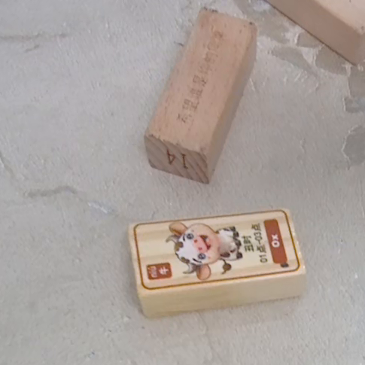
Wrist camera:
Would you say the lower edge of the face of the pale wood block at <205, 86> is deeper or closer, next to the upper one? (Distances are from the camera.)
Closer
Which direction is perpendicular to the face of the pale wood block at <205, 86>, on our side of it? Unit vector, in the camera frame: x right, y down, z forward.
x=-0.04, y=-0.68, z=-0.73
